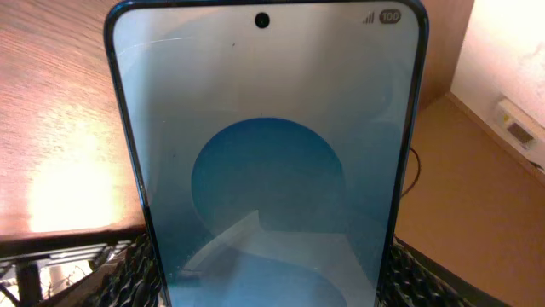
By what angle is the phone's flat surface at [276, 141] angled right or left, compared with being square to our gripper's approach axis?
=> Left by 2°
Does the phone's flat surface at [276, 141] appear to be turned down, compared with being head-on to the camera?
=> Yep
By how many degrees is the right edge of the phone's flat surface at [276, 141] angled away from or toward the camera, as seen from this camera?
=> Toward by 2°
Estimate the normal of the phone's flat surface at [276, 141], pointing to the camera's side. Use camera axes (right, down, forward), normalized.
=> (-0.04, 0.37, -0.93)
